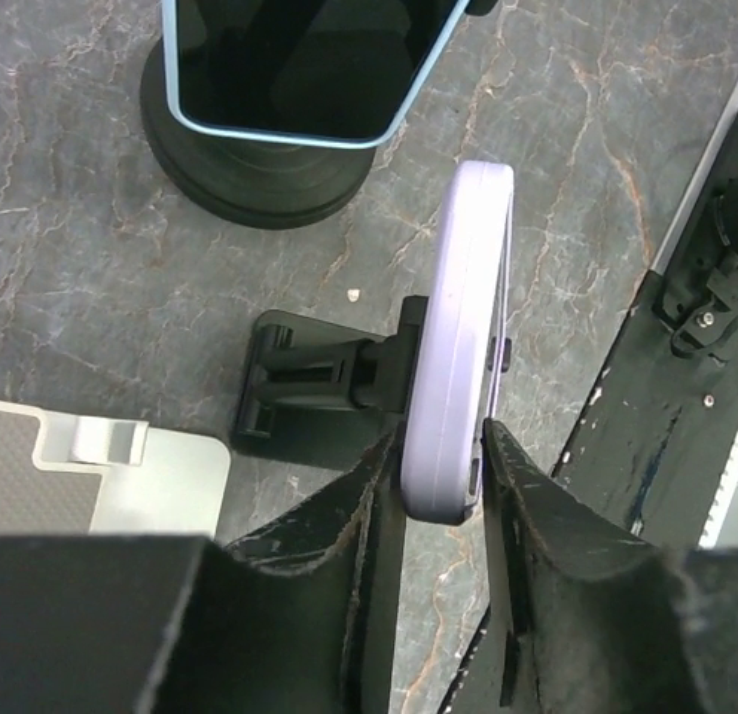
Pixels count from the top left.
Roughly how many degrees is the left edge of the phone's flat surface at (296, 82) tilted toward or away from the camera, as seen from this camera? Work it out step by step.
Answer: Normal (right, down, forward): x=0.10, y=0.98, z=-0.18
Result: 3° toward the camera
